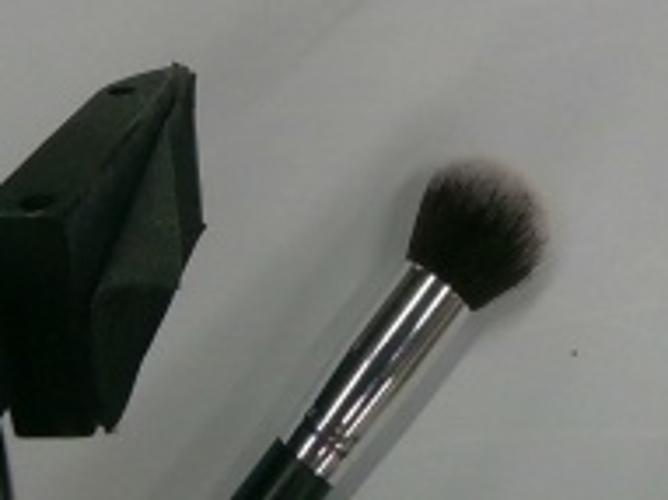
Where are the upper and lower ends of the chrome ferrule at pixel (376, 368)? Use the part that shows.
(442, 282) and (305, 461)
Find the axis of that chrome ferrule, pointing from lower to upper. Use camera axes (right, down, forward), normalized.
x=0.64, y=-0.76, z=0.08
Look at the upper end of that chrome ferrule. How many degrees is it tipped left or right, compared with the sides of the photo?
37° right
